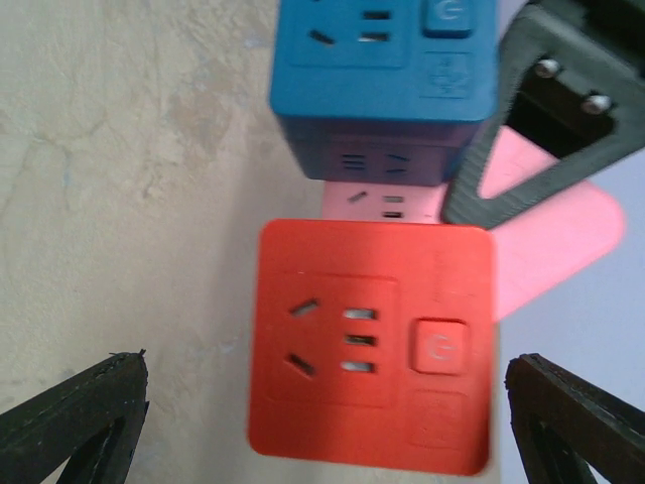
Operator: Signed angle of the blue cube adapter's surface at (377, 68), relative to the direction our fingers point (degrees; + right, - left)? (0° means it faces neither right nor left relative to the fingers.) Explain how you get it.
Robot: Normal (right, down, forward): (-0.13, -0.05, -0.99)
Fingers: (0.01, -0.44, 0.90)
Result: -8
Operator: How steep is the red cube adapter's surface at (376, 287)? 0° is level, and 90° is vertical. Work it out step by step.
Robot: Normal (right, down, forward): (-0.15, -0.10, -0.98)
Up: (0.73, -0.13, -0.67)
Result: 56 degrees
